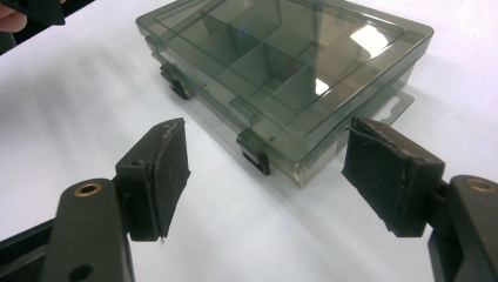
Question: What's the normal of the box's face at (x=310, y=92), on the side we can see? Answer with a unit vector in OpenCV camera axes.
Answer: (-0.21, -0.57, -0.79)

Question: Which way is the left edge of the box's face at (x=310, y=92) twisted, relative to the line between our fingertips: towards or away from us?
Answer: Away.

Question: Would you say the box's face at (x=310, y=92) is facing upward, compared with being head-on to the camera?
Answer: Yes.

